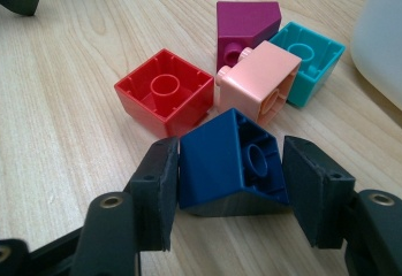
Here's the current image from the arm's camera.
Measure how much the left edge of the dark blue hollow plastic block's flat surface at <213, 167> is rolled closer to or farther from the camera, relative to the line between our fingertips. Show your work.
Normal (right, down, forward): x=-0.72, y=-0.27, z=-0.64
Line between the fingertips: x=1.00, y=0.01, z=-0.03
Result: 45° farther
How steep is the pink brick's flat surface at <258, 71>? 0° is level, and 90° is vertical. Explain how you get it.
Normal (right, down, forward): x=-0.03, y=-0.48, z=-0.88
Up: x=-0.03, y=-0.52, z=-0.85
Result: 2°
